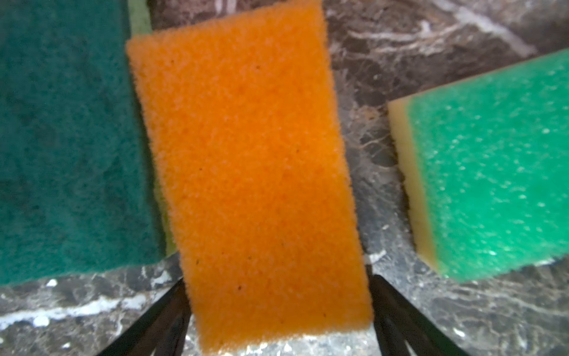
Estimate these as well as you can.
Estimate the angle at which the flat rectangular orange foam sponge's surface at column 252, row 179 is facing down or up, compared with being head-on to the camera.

down by 7°

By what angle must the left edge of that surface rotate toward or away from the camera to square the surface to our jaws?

turn it toward the camera by 2°

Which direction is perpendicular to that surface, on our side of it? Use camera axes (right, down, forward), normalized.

(0.01, 0.12, -0.99)

